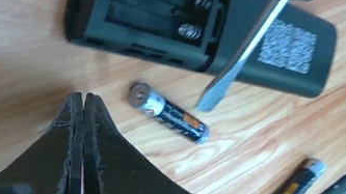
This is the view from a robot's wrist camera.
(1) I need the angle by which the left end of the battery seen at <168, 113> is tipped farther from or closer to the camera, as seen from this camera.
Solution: closer to the camera by 46°
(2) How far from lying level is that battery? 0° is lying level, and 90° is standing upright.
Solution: 3°
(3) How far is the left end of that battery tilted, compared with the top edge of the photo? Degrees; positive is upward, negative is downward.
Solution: 32
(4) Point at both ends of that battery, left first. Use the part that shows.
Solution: <130, 89> and <207, 138>
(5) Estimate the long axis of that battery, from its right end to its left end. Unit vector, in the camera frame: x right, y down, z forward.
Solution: (-0.59, -0.39, -0.71)
